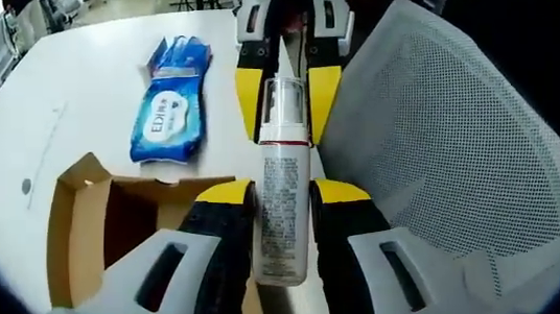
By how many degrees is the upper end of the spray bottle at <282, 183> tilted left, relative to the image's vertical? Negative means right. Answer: -2
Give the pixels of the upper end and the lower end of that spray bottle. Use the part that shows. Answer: <285, 78> and <279, 286>
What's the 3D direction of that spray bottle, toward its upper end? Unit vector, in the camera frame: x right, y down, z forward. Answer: (0.03, -0.98, 0.19)
